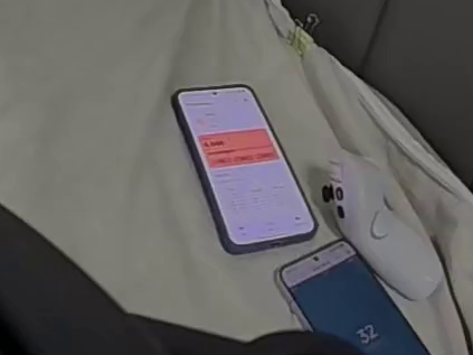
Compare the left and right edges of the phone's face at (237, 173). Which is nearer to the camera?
left
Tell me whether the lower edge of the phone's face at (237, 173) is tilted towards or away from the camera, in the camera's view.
towards
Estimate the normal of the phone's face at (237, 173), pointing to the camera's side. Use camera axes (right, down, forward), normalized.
(0.33, -0.61, -0.72)
